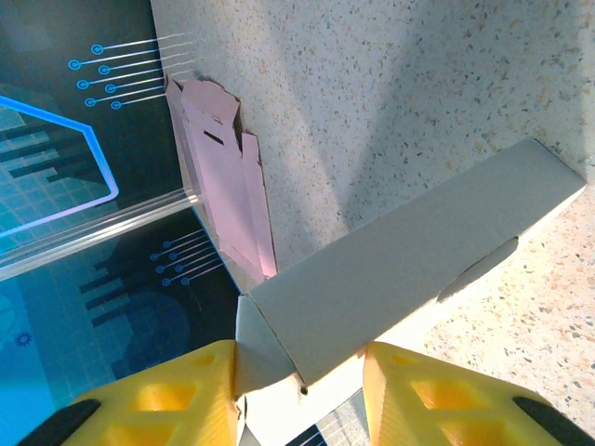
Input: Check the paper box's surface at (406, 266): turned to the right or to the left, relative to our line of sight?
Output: To the right
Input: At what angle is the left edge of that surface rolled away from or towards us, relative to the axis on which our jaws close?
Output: 7° towards us
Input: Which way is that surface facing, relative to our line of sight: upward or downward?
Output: Upward
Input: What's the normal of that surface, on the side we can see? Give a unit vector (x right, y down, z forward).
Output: x=0.11, y=-0.57, z=-0.82
